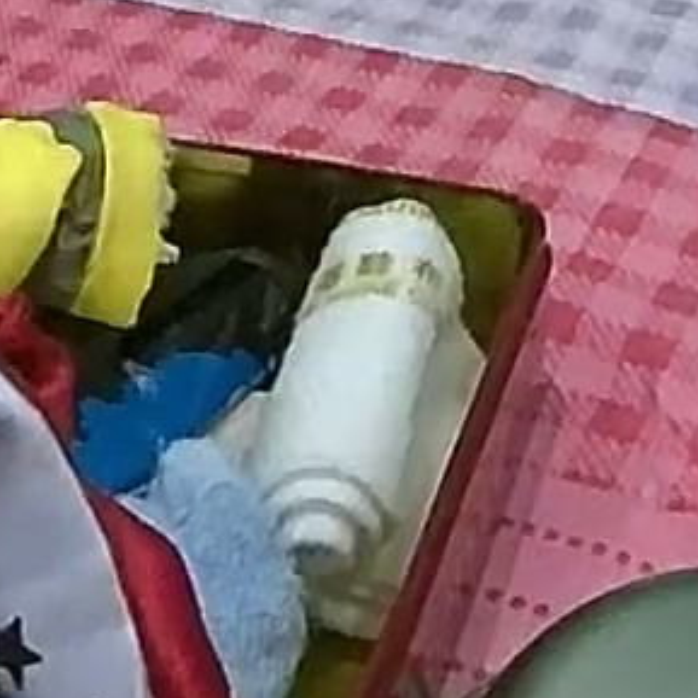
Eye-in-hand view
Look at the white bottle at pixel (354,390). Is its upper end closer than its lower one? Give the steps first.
Ends: upper (406,198); lower (302,581)
Axis, lower to upper (right, down, forward): [0.21, -0.76, 0.62]
Result: no
